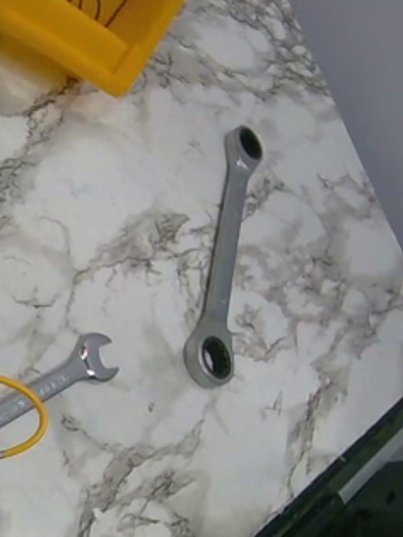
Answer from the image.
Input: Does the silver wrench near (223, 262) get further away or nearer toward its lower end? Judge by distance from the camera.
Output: nearer
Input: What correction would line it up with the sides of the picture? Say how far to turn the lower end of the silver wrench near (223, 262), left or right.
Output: turn it right by 10°
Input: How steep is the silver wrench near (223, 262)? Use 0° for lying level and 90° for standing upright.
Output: 1°
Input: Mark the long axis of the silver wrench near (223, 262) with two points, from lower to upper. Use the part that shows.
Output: (202, 387) and (246, 126)
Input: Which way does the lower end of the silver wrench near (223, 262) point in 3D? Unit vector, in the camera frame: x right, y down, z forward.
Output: (-0.10, 0.73, -0.67)
